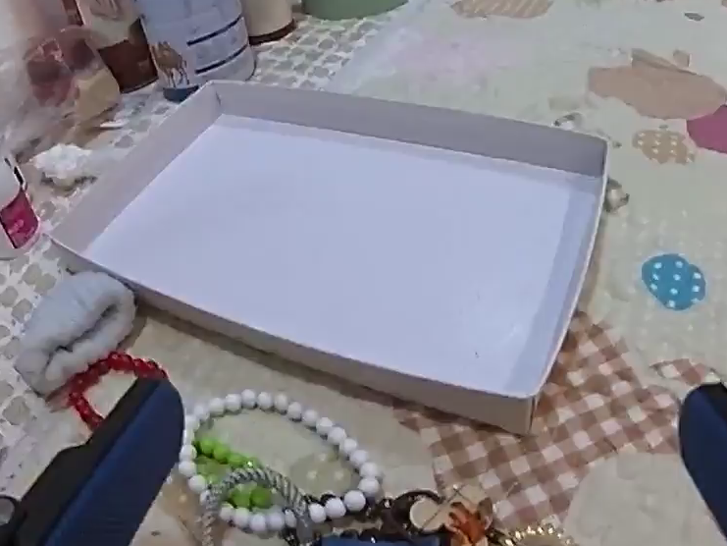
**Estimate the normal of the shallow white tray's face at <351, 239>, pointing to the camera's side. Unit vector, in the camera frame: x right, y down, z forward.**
(-0.15, -0.67, -0.73)

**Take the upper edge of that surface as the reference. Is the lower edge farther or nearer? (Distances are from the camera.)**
Nearer

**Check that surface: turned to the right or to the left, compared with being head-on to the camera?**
Left

